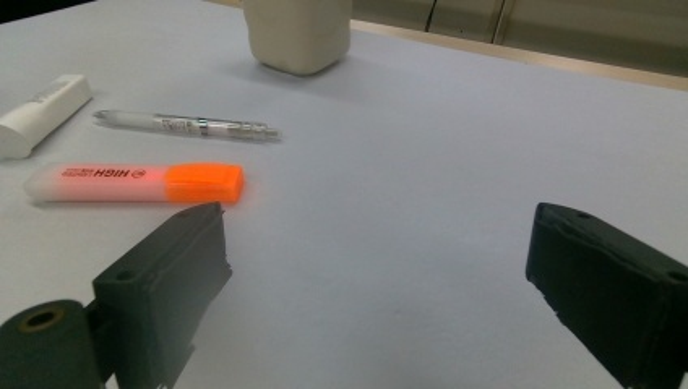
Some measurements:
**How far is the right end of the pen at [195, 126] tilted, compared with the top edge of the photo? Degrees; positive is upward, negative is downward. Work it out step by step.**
Ends: right [280, 134]; left [94, 117]
Result: -5

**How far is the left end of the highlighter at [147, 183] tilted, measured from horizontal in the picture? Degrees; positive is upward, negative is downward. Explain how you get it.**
Ends: left [24, 183]; right [242, 182]
Result: 0

